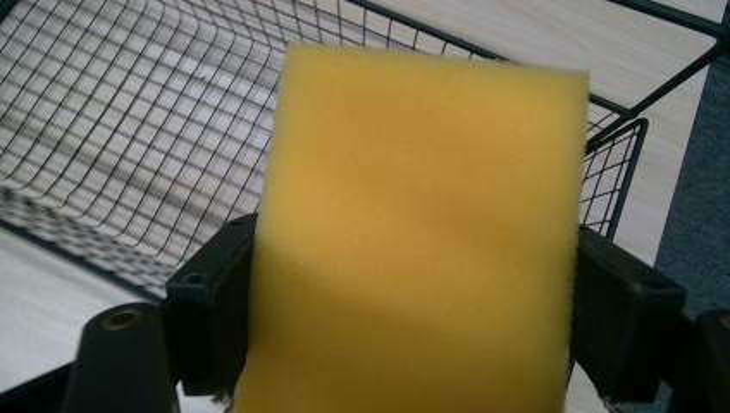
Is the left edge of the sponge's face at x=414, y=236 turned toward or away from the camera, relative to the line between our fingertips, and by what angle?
4° away from the camera
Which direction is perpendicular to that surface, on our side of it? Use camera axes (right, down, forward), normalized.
x=-0.05, y=-0.06, z=-1.00
